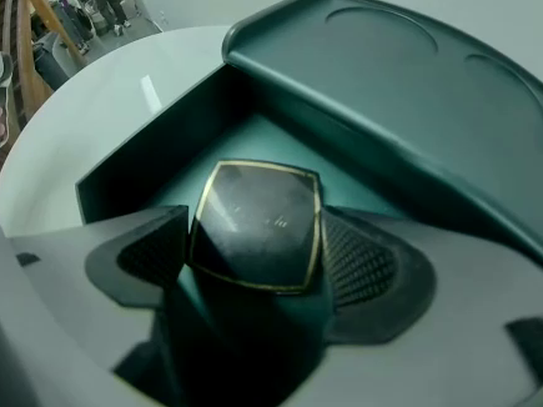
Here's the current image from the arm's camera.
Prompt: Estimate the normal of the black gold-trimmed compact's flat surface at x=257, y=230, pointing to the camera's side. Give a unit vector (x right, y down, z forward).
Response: (-0.05, -0.12, -0.99)

